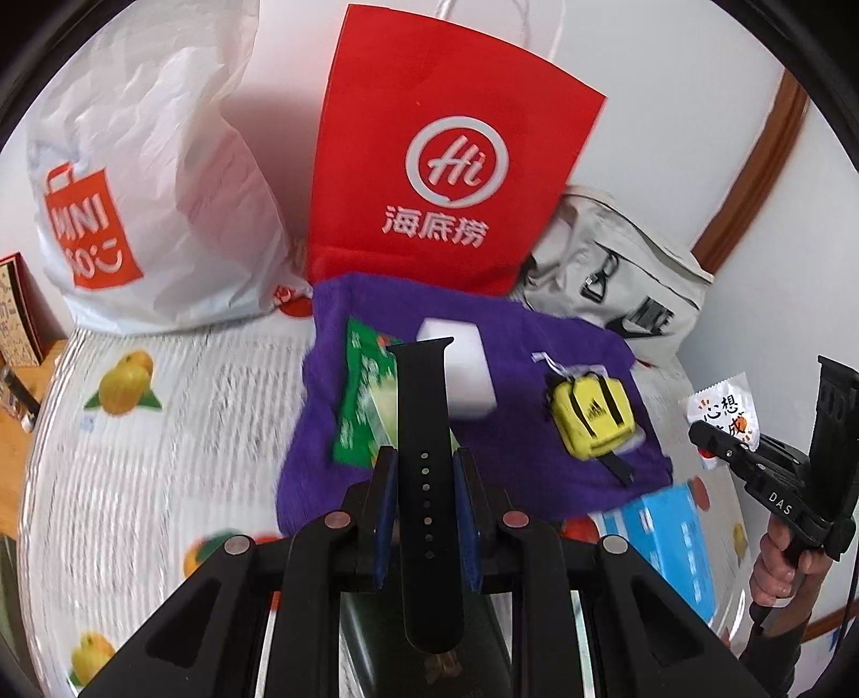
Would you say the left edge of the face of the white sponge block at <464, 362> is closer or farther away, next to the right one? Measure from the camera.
Closer.
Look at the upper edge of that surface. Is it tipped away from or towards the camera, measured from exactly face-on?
Away from the camera.
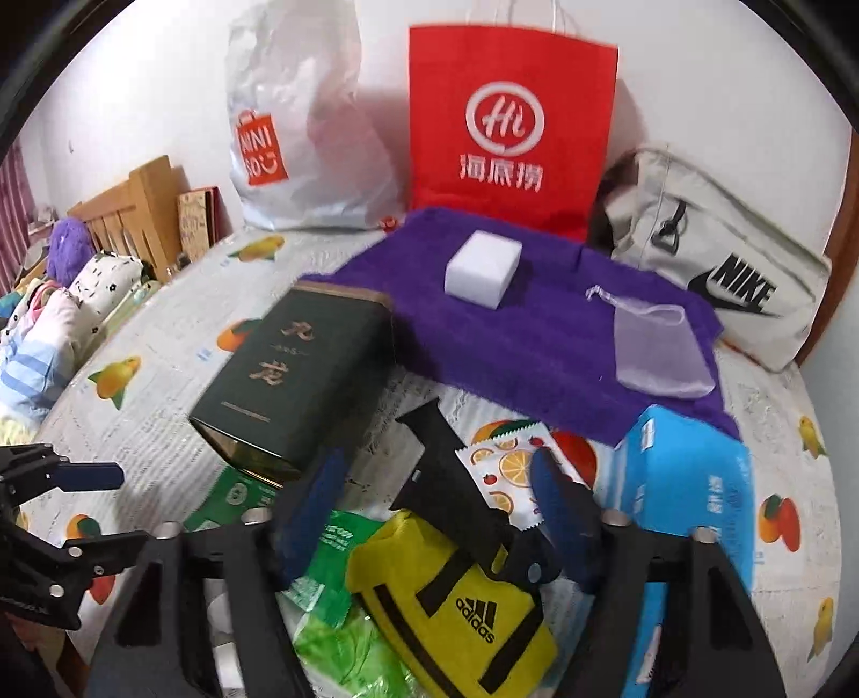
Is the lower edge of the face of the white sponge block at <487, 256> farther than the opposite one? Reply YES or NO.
NO
